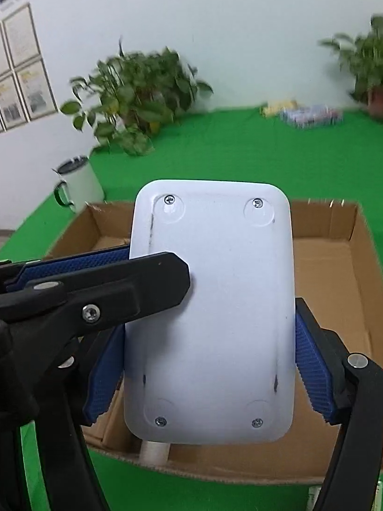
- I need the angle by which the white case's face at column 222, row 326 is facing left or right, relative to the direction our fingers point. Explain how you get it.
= Normal (right, down, forward): (-0.01, -0.22, -0.97)
Fingers: (0.06, -0.35, 0.94)
Result: 4° right
